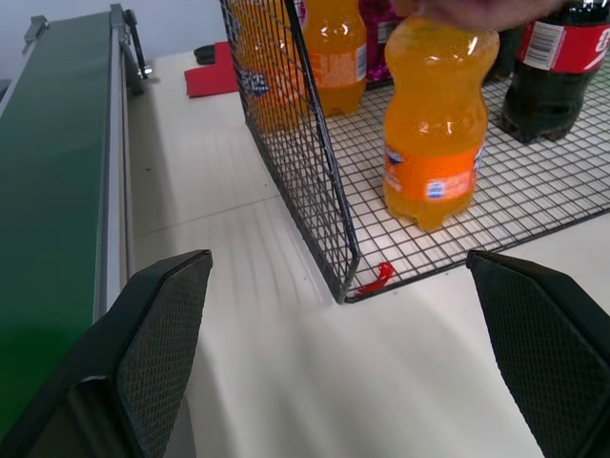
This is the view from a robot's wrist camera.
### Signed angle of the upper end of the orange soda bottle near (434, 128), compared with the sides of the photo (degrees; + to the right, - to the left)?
5

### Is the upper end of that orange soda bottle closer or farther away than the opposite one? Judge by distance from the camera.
Closer.

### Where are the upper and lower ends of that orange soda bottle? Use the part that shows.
(444, 13) and (425, 229)

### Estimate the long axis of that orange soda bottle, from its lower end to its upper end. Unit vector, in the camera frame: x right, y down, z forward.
(-0.12, -0.80, -0.59)

